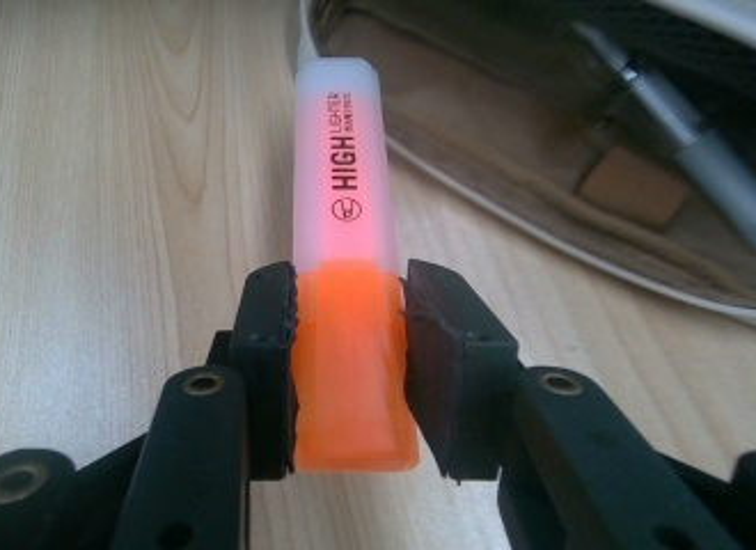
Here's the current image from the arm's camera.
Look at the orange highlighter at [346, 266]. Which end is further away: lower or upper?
upper
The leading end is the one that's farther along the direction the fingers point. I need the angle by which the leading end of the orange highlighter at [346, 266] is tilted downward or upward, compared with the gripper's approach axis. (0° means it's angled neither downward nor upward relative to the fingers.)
41° up
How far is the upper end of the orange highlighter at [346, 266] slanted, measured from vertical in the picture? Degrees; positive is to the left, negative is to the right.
5
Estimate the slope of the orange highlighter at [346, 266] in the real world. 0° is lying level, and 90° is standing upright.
5°
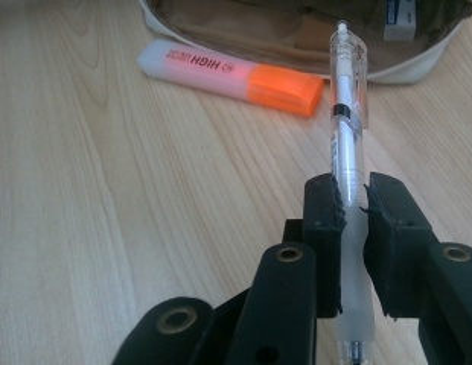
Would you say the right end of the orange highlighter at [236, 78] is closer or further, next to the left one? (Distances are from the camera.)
closer
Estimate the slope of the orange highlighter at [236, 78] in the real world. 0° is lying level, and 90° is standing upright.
1°
